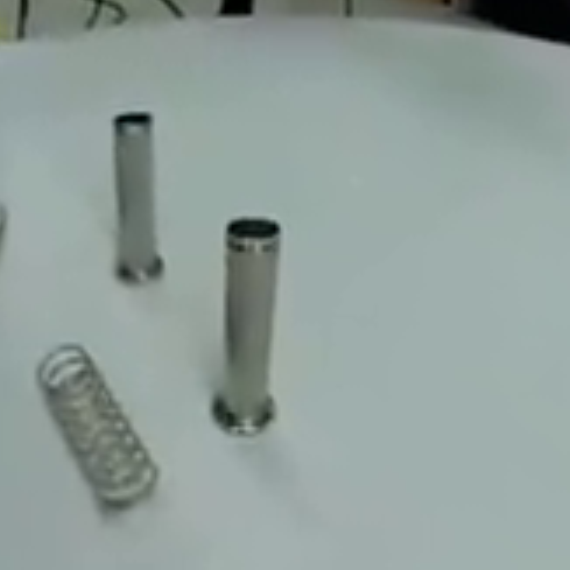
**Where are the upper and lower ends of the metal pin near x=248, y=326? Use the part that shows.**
x=254, y=218 and x=242, y=435

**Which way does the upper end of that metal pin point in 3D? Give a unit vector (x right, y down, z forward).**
x=0.08, y=-0.83, z=-0.55

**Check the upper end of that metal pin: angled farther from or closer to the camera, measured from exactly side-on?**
closer

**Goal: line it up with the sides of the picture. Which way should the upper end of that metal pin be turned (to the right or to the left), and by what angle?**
turn it left by 3°

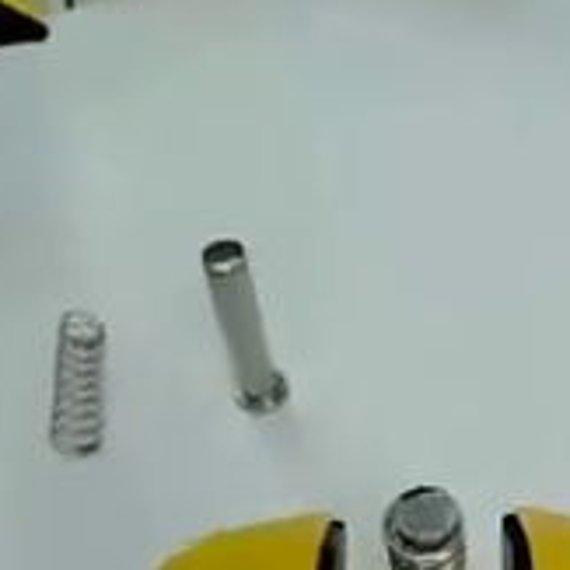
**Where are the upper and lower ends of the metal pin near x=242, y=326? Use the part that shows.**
x=220, y=240 and x=266, y=411

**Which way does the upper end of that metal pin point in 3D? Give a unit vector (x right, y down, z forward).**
x=-0.14, y=-0.73, z=-0.67

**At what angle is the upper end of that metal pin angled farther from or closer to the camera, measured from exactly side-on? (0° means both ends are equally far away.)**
closer by 46°

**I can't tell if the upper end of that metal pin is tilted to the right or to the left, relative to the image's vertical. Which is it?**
left

